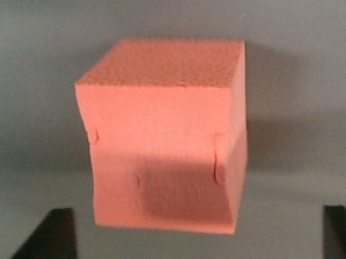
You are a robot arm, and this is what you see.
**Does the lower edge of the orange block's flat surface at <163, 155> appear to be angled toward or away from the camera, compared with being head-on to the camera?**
away

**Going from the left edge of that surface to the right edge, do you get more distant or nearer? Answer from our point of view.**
nearer

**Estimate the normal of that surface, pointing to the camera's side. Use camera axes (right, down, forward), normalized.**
[-0.25, 0.42, -0.88]

